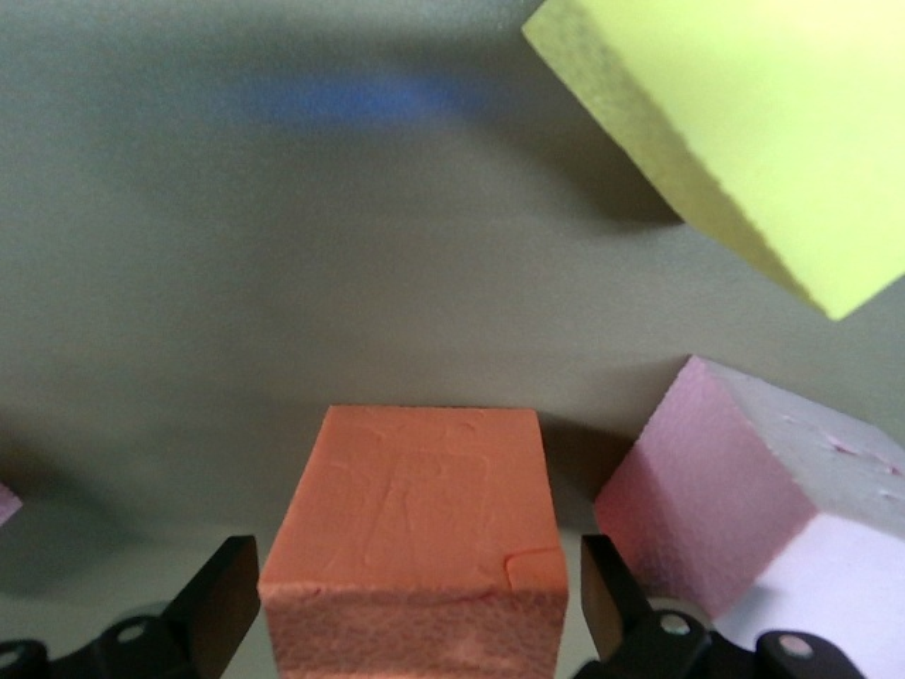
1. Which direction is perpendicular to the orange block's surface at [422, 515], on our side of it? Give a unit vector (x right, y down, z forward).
x=0.02, y=-0.89, z=-0.45
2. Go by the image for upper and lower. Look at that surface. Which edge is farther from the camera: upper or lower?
Upper.
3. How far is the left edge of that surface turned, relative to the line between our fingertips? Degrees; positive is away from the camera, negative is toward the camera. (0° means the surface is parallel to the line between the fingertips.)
-2
